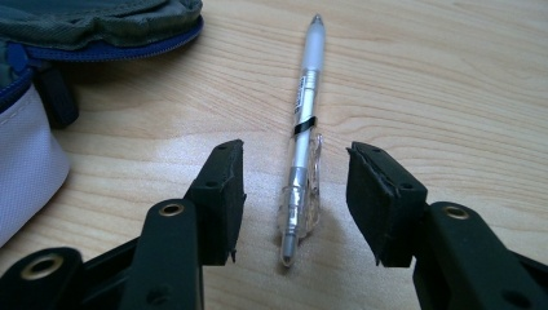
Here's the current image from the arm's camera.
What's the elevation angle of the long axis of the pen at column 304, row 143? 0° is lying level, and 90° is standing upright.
1 degree

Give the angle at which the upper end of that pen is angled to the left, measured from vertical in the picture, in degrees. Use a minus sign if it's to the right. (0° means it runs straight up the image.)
-5

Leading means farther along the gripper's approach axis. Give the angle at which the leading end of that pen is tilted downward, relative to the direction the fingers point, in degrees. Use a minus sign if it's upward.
-43

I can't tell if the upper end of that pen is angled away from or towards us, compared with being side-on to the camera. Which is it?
Away

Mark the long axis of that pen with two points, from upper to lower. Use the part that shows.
column 315, row 14 and column 293, row 267

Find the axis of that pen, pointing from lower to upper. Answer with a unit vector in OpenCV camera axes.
x=0.12, y=-0.86, z=0.49

